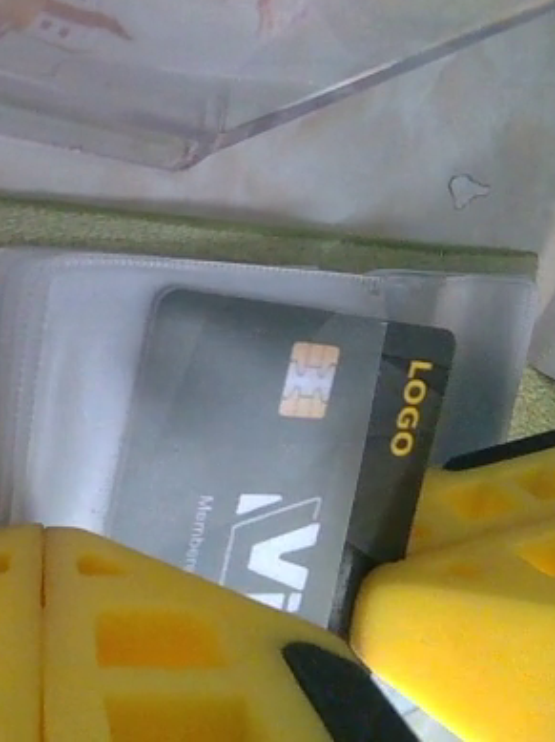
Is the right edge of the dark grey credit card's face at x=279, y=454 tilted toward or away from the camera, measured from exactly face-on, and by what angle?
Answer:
Away by 41 degrees
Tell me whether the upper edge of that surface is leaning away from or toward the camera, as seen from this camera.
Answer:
Toward
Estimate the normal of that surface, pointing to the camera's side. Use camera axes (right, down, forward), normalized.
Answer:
(0.63, 0.24, -0.74)
